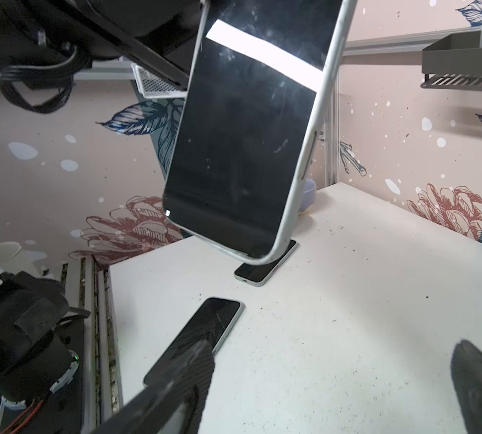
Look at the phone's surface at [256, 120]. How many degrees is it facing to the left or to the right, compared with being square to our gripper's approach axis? left by 20°
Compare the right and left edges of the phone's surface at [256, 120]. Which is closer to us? right
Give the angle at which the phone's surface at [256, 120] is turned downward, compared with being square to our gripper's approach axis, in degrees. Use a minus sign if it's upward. -27
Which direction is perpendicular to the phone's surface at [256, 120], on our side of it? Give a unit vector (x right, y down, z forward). (-0.62, 0.02, -0.78)
